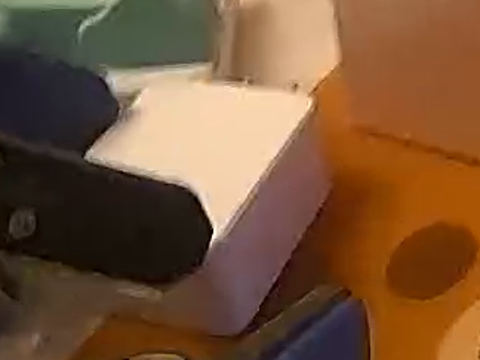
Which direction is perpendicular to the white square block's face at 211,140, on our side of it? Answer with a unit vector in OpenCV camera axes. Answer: x=-0.19, y=-0.78, z=-0.59
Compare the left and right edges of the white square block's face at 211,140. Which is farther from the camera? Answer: left
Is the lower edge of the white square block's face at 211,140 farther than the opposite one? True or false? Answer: false
